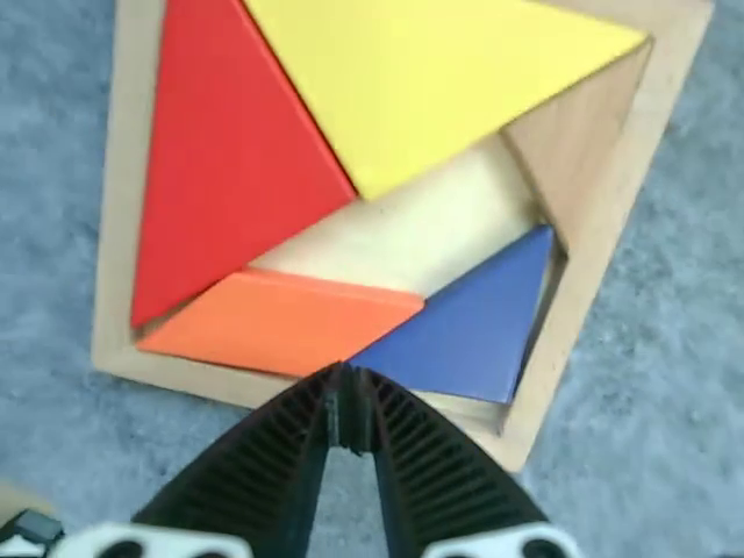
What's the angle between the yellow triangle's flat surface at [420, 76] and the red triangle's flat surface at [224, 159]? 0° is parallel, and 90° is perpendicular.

1°.

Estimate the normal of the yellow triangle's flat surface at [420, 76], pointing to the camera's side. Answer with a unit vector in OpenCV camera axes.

[-0.07, 0.28, -0.96]

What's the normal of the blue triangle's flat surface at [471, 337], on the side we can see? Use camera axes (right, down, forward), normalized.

[-0.09, 0.29, -0.95]

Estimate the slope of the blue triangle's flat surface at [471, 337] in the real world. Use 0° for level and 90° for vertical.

1°.

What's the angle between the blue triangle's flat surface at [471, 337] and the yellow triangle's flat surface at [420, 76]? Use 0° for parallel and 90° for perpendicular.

1°.

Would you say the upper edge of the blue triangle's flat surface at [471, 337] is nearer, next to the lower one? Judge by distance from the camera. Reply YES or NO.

YES

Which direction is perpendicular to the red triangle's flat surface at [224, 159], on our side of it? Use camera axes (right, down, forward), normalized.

[-0.07, 0.30, -0.95]

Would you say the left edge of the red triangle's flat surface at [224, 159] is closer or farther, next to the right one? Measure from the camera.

Farther.

